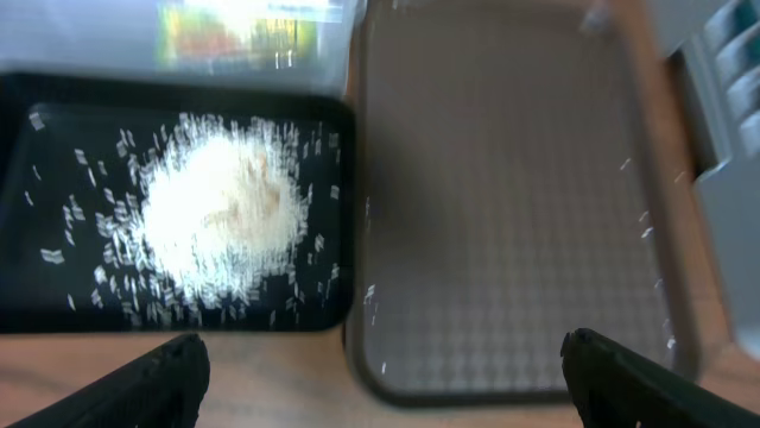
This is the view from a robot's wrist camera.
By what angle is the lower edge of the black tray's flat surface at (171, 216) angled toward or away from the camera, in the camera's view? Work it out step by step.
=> Normal (right, down, forward): (0.14, -0.30, -0.94)
Result: 18 deg toward
